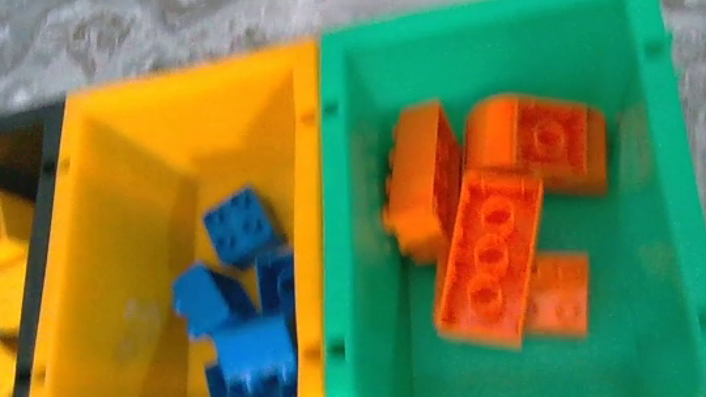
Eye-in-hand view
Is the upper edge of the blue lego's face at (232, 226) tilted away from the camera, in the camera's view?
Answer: yes
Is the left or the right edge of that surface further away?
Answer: the left edge
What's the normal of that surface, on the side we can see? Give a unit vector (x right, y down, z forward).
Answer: (-0.29, -0.36, -0.89)
